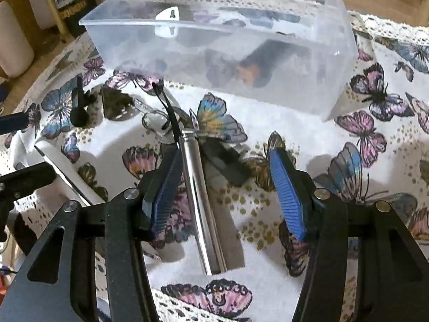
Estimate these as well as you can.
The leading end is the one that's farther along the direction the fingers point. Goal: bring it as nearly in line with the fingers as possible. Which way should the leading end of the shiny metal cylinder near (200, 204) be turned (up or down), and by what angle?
Turn it down by 37°.
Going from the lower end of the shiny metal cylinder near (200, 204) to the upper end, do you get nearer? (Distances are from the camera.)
No.
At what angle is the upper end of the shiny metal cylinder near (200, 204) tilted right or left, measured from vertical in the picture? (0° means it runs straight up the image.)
Left by 10°.
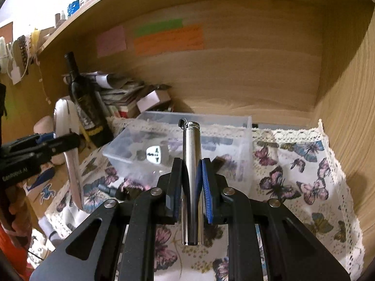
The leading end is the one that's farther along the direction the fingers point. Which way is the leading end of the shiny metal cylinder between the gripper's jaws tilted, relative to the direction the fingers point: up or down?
Up.
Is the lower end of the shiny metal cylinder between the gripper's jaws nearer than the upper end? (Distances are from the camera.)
Yes.
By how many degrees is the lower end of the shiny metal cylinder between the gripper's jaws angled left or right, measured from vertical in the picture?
Right by 1°.
